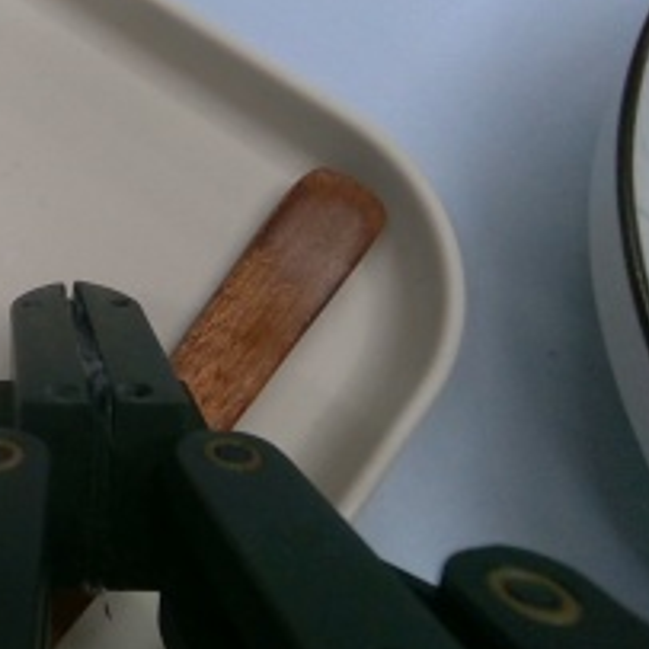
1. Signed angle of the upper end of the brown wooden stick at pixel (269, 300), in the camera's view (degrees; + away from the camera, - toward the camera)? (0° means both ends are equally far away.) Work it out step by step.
Ends: upper (354, 179); lower (189, 412)
Axis, lower to upper (right, down, forward): [0.48, -0.77, 0.42]
Result: 25
